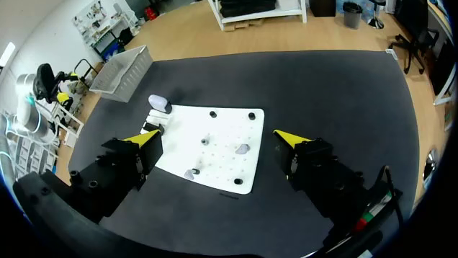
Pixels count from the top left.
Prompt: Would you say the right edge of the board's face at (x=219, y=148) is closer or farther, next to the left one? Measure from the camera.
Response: closer

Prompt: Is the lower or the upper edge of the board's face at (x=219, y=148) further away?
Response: upper

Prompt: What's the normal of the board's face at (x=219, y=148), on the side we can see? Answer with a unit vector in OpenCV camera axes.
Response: x=-0.31, y=-0.38, z=-0.87

